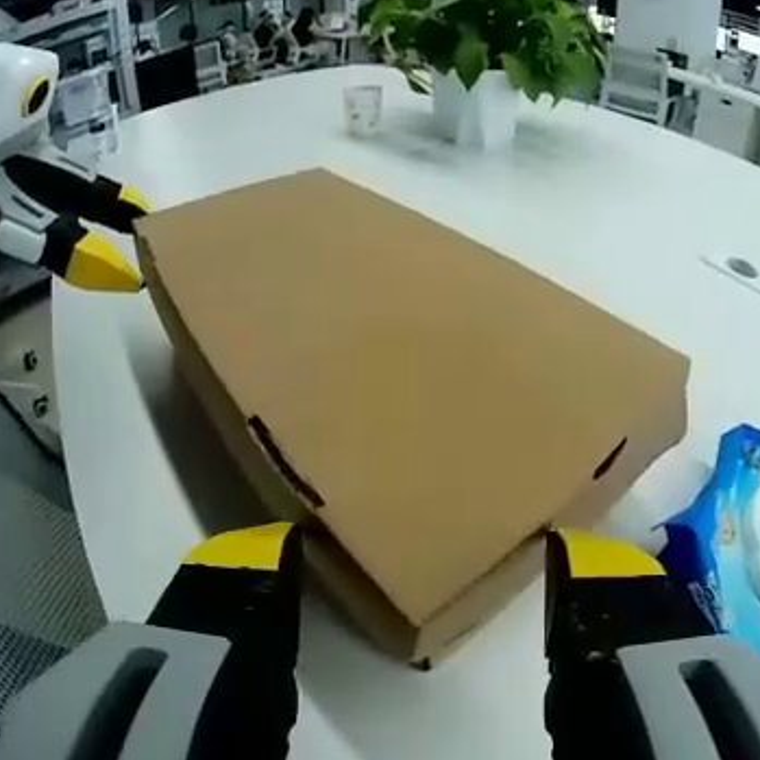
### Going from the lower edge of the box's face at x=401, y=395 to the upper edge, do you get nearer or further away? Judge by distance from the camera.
Further away

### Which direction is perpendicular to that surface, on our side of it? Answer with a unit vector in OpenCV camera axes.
x=-0.01, y=-0.72, z=-0.69

